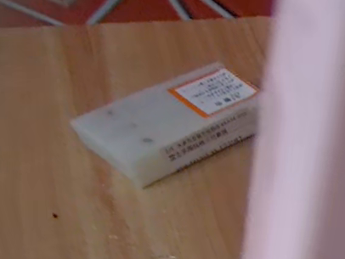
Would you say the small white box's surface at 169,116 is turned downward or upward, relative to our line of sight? up
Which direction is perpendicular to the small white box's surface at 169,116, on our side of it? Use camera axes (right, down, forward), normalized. [-0.29, -0.76, -0.57]
